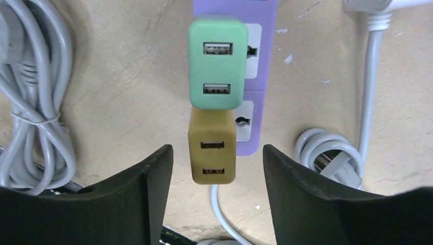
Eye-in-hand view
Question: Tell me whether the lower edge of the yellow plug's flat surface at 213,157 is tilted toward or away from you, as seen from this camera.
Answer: Away.

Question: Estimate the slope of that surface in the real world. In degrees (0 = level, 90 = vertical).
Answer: 1 deg.

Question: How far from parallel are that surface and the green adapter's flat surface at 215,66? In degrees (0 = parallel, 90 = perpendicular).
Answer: 2 deg.

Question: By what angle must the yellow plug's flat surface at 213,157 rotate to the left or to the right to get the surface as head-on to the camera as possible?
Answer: Turn it 1 deg right.

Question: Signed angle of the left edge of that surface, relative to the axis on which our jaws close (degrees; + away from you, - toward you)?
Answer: 0

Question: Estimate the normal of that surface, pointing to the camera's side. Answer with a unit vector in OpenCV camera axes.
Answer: x=-0.01, y=0.50, z=-0.87

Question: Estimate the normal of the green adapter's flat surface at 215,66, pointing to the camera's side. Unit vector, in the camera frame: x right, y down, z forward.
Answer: x=0.01, y=0.48, z=-0.88

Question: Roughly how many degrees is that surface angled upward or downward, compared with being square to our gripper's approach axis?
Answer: 22 deg up.

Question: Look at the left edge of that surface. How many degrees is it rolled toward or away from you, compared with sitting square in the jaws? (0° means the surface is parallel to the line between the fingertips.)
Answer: 1 deg toward.

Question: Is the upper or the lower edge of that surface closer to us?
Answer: Upper.

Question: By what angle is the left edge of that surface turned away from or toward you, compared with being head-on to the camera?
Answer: 0 deg.

